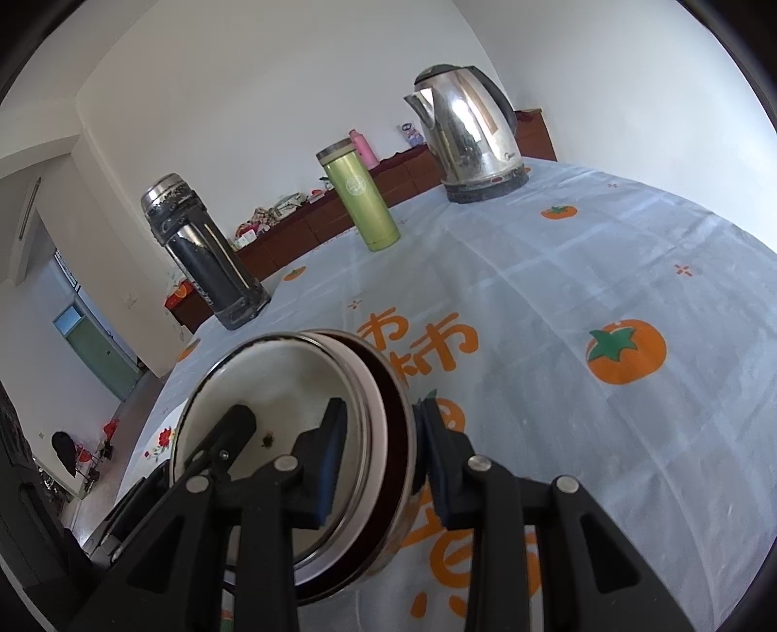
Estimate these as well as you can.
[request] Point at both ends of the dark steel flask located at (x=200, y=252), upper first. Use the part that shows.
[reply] (x=155, y=183) and (x=250, y=320)
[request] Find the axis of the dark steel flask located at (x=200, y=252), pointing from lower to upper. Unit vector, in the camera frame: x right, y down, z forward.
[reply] [-0.43, -0.75, -0.50]
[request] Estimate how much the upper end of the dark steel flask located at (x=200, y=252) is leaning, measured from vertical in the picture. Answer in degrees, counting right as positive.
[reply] -35
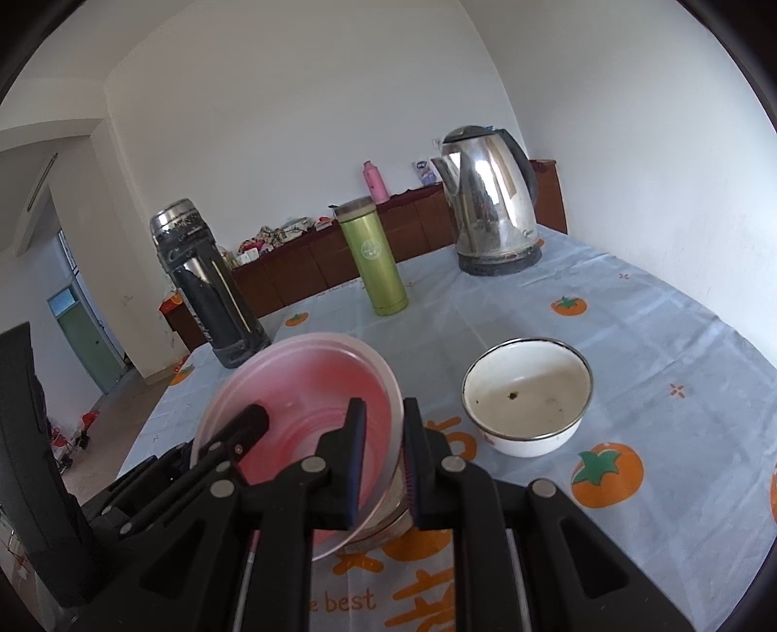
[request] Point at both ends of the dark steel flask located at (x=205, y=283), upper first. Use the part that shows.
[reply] (x=170, y=205) and (x=247, y=359)
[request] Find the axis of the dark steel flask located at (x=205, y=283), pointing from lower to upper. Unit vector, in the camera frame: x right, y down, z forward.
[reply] [-0.32, -0.86, -0.41]
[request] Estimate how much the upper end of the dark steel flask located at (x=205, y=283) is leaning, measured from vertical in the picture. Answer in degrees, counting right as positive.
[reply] -27
